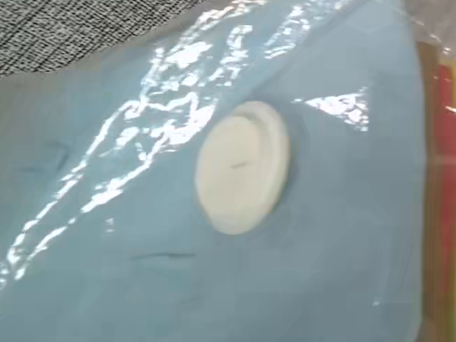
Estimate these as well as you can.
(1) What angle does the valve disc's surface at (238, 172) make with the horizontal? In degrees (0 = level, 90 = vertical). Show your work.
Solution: Normal (right, down, forward): [-0.70, -0.17, -0.70]
Up: [-0.73, -0.27, -0.63]
Result: 8°.
